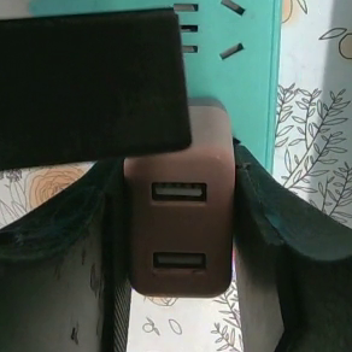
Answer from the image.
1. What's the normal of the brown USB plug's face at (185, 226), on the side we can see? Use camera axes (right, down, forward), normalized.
(-0.03, 0.38, -0.92)
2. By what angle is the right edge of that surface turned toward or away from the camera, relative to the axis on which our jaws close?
0°.
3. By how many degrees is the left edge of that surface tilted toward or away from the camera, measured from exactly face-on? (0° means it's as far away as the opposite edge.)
Away by 1°.
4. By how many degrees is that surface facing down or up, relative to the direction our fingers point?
Up by 38°.
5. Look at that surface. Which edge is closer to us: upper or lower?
Upper.
